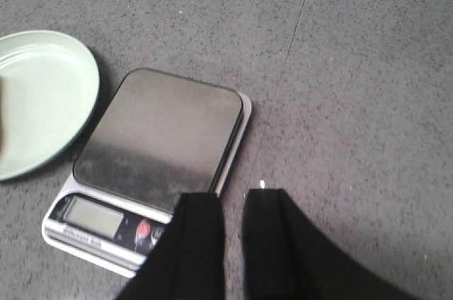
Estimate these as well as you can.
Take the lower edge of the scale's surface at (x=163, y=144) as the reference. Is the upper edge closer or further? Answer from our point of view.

further

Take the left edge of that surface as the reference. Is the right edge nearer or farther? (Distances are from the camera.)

nearer

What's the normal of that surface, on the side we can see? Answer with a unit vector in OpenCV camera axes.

x=-0.08, y=-0.38, z=-0.92

